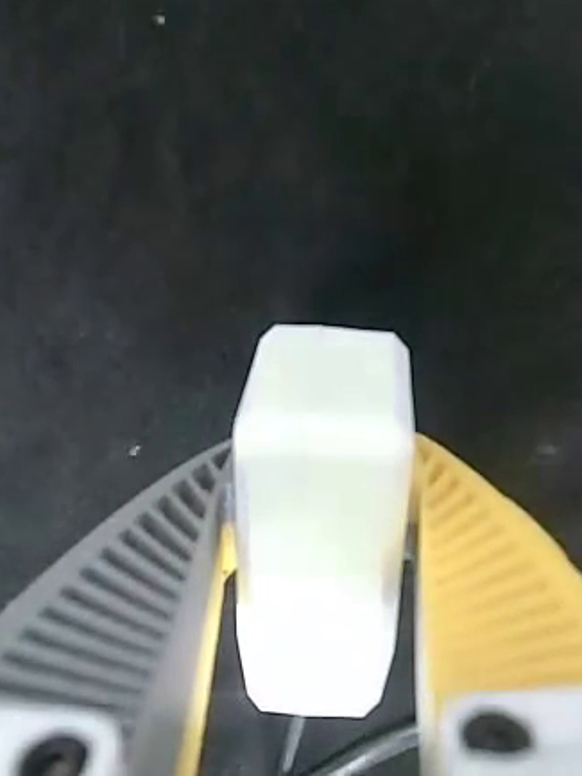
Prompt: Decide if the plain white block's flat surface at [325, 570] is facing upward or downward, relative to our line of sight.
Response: down

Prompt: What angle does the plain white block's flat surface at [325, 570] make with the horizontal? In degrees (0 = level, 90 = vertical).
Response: 5°

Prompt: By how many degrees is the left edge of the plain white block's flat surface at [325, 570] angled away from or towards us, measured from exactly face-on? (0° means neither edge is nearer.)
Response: 5° away

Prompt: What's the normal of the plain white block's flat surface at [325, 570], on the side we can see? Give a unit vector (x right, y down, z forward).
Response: [-0.10, 0.52, -0.85]

